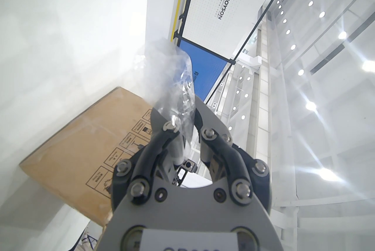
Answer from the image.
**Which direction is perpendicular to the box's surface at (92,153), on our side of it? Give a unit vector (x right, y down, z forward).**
(0.29, -0.51, -0.81)

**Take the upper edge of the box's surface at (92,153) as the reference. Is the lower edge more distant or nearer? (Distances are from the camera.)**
nearer

